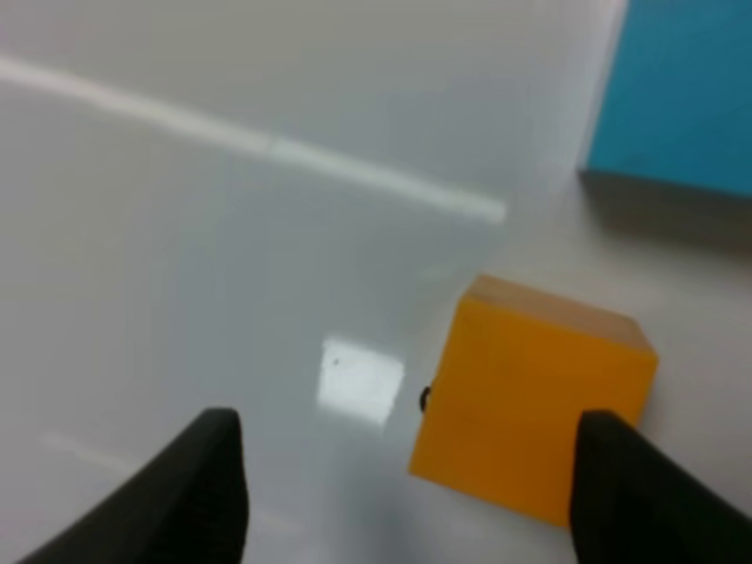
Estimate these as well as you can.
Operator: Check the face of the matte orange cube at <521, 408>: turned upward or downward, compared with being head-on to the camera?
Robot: down
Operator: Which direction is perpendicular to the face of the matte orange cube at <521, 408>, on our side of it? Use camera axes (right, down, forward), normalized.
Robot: x=-0.26, y=0.11, z=-0.96
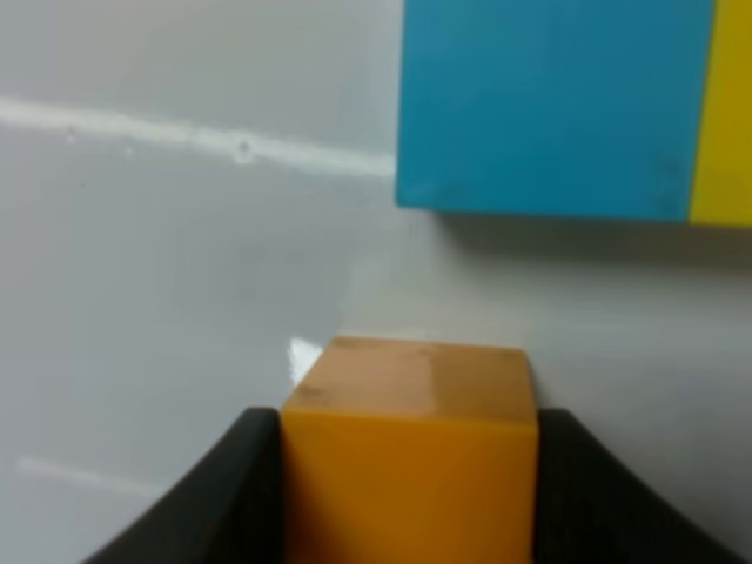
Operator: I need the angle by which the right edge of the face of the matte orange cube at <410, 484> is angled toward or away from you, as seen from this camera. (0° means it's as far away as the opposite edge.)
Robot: toward by 6°
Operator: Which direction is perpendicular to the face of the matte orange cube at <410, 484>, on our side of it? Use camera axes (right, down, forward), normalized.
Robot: x=-0.14, y=0.17, z=-0.98
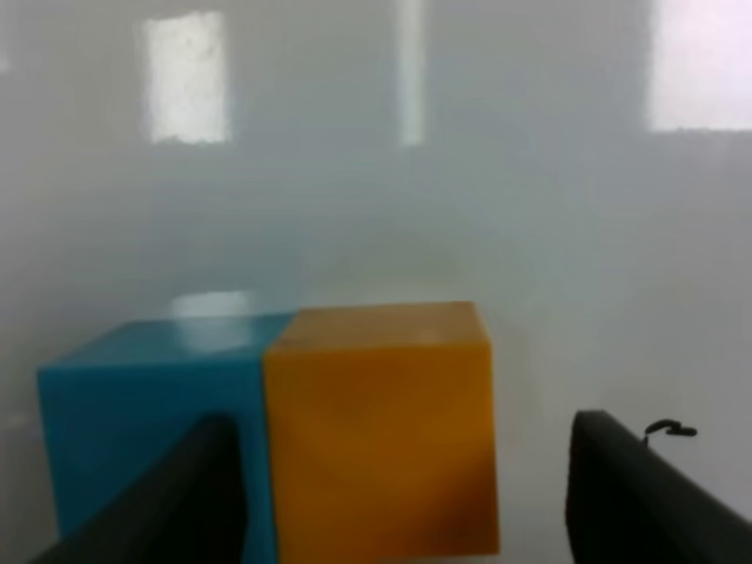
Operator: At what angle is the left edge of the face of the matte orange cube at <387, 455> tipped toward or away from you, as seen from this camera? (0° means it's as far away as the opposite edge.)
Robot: toward by 1°
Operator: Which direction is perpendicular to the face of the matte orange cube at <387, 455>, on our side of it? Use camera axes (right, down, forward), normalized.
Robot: x=0.00, y=0.13, z=-0.99
